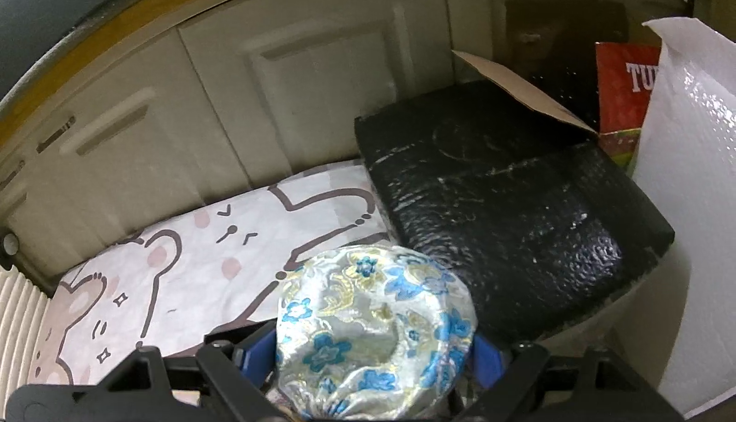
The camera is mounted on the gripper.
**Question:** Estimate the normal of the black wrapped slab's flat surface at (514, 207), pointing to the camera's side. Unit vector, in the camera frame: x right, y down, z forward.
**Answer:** [-0.29, -0.65, -0.71]

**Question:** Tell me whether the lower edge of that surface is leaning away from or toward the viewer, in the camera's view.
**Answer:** toward the viewer

